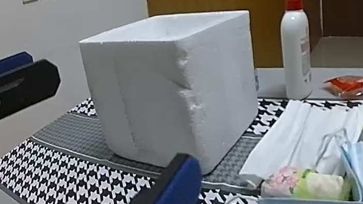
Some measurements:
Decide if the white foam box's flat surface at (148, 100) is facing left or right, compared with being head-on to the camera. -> Left.
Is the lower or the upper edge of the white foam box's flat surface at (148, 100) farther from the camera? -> Lower.
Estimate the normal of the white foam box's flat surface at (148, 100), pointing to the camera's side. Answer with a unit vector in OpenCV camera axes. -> (-0.48, 0.40, -0.78)
